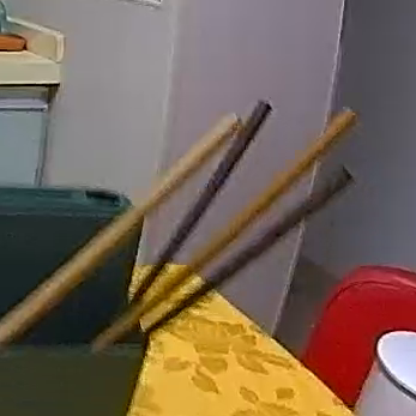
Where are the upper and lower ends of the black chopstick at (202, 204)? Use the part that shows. (267, 100) and (132, 305)
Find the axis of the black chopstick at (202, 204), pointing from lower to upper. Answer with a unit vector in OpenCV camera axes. x=0.57, y=-0.81, z=0.12
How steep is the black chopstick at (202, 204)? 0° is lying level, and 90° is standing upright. 57 deg
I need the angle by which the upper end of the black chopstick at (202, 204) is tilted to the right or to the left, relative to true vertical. 24 deg right
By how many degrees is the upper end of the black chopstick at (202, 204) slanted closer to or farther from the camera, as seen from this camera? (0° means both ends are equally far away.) 7 deg farther
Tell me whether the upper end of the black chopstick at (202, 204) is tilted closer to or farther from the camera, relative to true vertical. Farther
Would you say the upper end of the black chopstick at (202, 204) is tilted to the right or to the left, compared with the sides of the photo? Right
